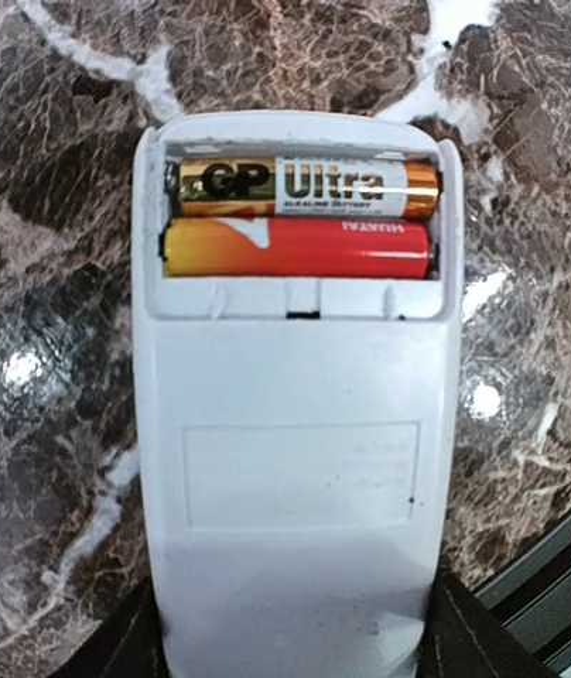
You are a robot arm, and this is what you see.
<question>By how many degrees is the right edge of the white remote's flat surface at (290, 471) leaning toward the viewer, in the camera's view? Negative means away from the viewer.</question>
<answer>-5</answer>
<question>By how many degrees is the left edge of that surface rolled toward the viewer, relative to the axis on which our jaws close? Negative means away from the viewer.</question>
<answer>5</answer>
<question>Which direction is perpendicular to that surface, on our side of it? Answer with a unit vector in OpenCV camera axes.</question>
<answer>(0.08, 0.06, -1.00)</answer>
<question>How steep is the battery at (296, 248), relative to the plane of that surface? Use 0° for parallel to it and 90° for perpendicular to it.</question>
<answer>1°</answer>
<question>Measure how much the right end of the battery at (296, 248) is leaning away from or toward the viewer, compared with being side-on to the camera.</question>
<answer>5° away</answer>
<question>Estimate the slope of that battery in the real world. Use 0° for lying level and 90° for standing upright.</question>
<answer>1°</answer>
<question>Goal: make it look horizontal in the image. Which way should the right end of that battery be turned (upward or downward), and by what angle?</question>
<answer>turn it 2° up</answer>
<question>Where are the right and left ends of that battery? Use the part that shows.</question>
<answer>(430, 254) and (161, 247)</answer>
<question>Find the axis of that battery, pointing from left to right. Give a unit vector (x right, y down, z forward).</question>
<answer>(1.00, 0.01, 0.07)</answer>
